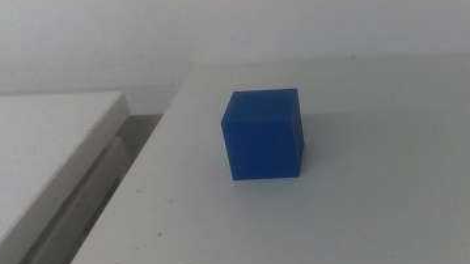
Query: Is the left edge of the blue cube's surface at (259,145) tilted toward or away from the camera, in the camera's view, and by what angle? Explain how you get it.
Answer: Normal (right, down, forward): (-0.13, 0.58, -0.80)
Result: away from the camera by 7 degrees
